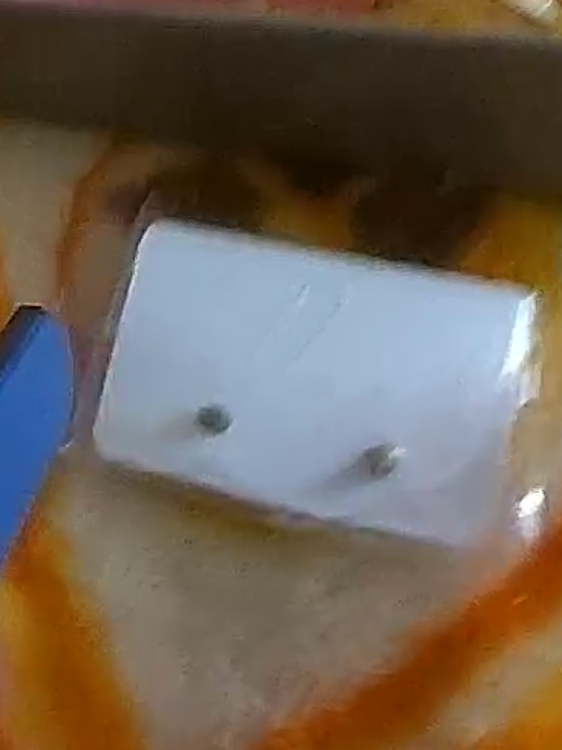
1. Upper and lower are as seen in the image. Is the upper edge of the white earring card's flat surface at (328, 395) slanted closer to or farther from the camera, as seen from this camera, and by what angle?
farther from the camera by 5°
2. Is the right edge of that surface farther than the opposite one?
nope
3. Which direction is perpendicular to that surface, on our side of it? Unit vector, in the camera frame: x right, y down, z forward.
x=-0.25, y=-0.11, z=-0.96
